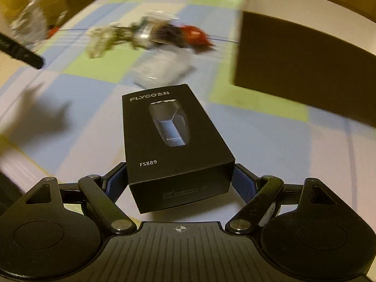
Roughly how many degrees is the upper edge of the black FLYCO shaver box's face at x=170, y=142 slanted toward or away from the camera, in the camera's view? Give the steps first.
Normal (right, down, forward): (0.00, -0.64, -0.77)
Result: away from the camera by 40°
